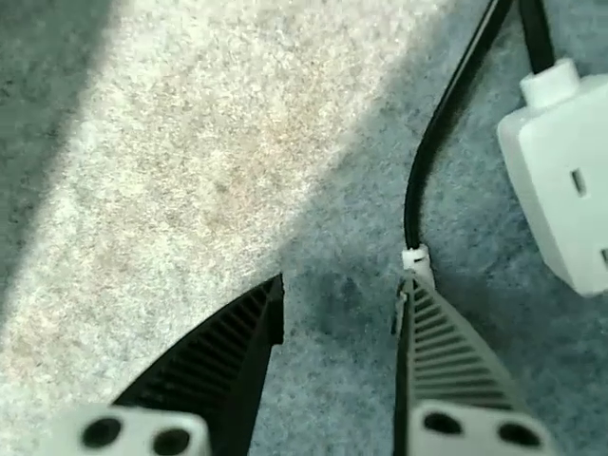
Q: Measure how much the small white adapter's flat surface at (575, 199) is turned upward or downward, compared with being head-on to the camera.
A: down by 18 degrees
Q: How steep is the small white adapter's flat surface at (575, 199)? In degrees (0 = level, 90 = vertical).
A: 3 degrees
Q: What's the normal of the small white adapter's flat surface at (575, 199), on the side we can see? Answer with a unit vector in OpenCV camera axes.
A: [-0.15, 0.34, -0.93]
